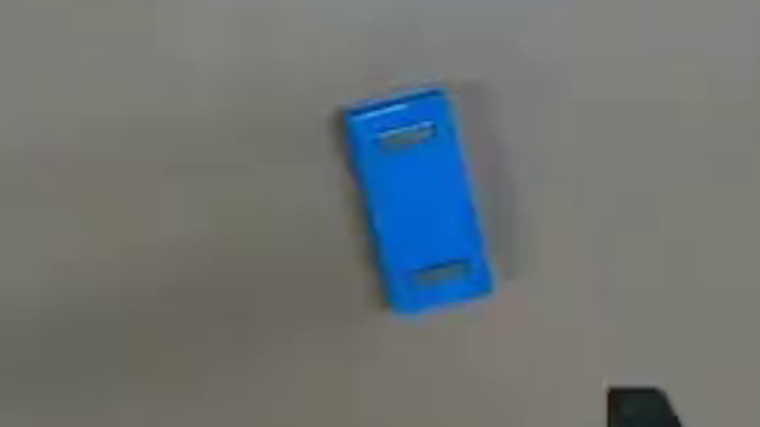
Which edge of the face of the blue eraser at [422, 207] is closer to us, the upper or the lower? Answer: Upper
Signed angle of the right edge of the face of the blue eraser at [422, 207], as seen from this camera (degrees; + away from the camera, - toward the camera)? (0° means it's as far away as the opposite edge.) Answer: 4
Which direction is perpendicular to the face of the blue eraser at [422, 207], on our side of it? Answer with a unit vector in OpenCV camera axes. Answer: (0.03, 0.21, -0.98)
